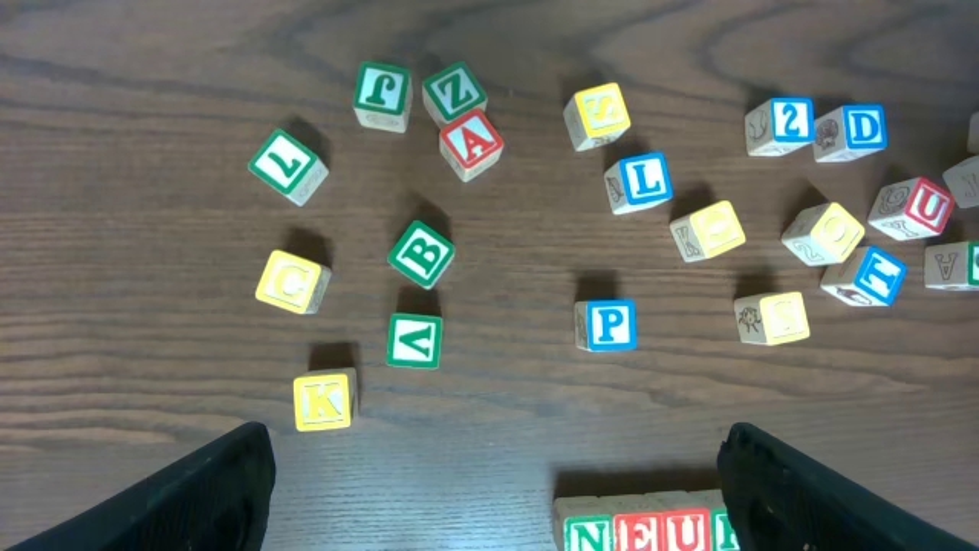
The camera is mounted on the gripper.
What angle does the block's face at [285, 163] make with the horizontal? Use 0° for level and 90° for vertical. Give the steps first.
Normal (right, down, forward): (0.10, -0.05, -0.99)
Up: (0.10, -0.07, -0.99)
Result: 1 degree.
